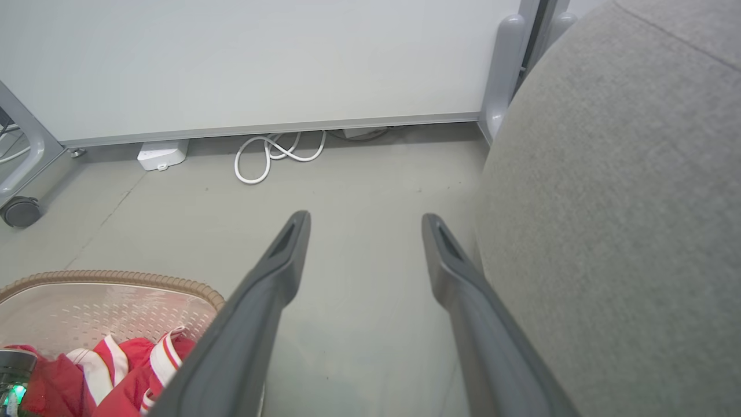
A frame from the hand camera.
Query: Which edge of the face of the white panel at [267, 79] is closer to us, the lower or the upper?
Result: upper
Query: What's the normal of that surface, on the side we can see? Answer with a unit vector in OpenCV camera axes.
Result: x=-0.02, y=0.76, z=-0.65
